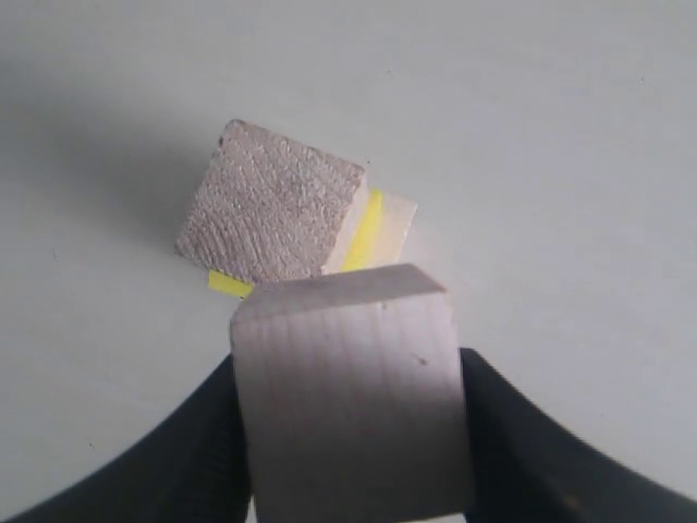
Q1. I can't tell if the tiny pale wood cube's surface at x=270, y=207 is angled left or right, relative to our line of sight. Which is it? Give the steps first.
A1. Normal (right, down, forward): x=-0.09, y=-0.06, z=-0.99
Result: Left

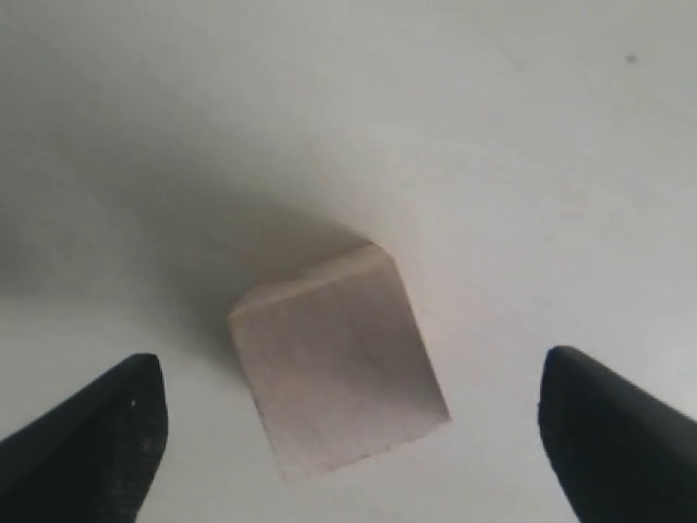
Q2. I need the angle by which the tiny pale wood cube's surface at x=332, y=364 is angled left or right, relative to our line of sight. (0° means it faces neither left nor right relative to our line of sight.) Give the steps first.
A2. Normal (right, down, forward): x=0.02, y=0.13, z=-0.99
Result: 0 degrees

